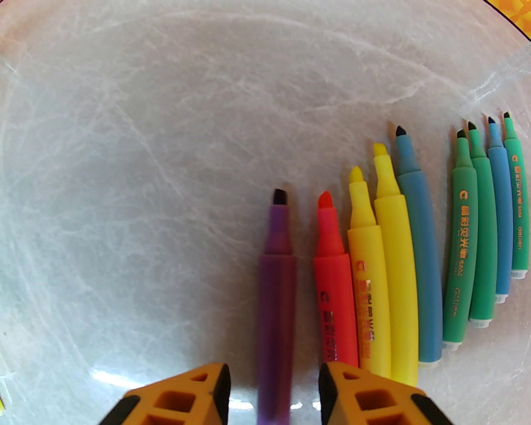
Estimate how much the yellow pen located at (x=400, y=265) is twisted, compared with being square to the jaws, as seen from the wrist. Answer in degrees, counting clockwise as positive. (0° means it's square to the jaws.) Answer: -8
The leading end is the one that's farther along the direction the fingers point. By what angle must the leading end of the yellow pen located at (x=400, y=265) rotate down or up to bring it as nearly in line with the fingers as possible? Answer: turn it down by 57°
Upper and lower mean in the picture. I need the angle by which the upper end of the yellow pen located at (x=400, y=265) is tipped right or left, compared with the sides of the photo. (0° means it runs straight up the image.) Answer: left by 6°
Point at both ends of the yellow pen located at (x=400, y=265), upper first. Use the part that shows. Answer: (x=378, y=142) and (x=403, y=387)
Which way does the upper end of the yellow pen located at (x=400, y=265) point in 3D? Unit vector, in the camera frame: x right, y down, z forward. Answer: (-0.12, -0.98, 0.16)
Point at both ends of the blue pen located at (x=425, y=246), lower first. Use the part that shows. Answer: (x=430, y=368) and (x=398, y=126)
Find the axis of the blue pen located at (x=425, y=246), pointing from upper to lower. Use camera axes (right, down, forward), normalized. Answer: (0.13, 0.98, -0.16)
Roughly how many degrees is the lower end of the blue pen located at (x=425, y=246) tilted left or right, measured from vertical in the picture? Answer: right by 7°
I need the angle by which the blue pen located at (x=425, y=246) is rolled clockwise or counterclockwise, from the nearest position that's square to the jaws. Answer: counterclockwise by 9°
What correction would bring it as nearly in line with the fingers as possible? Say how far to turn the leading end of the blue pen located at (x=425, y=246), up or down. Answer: turn it down by 57°
